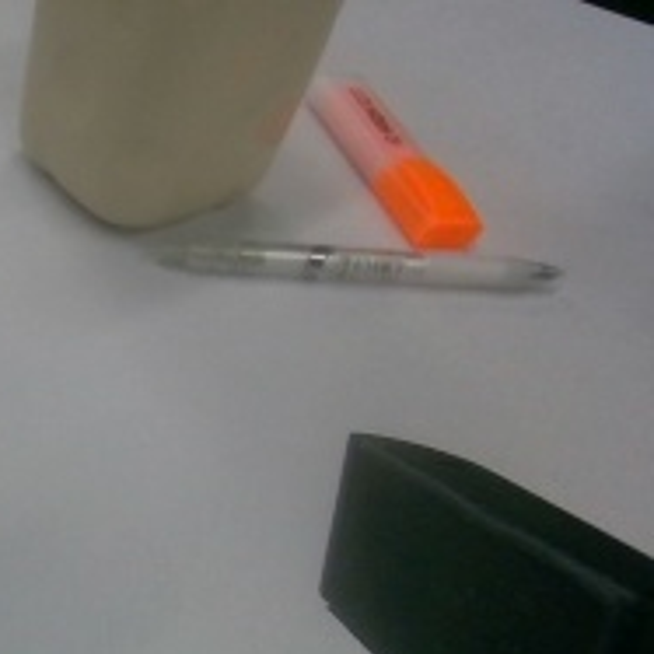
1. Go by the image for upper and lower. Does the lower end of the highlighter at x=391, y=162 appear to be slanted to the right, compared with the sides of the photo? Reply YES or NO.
YES
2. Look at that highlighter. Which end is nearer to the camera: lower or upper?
lower
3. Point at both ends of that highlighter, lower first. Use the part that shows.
x=463, y=248 and x=321, y=77
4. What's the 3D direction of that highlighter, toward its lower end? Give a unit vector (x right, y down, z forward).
[0.37, 0.69, -0.62]
